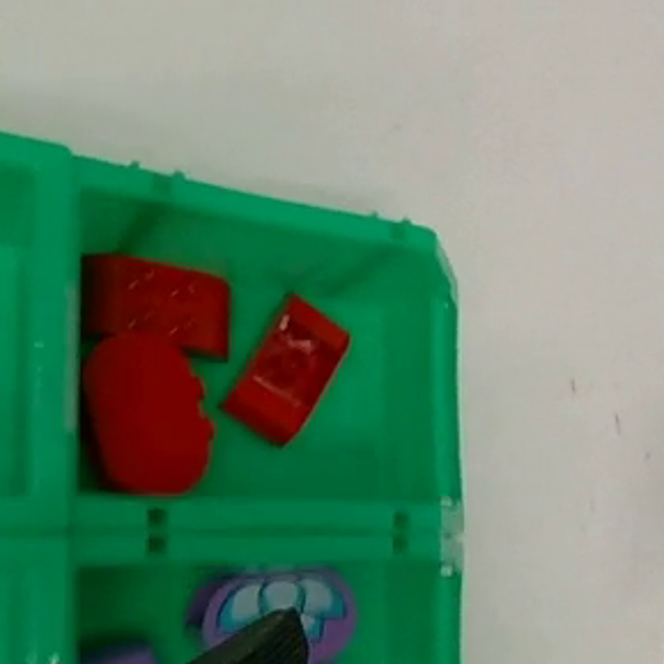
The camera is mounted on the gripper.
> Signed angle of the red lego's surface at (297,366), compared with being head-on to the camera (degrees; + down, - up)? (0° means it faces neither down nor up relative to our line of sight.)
-12
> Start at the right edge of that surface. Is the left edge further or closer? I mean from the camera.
closer
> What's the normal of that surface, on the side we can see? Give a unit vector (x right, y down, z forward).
[0.35, -0.24, -0.91]
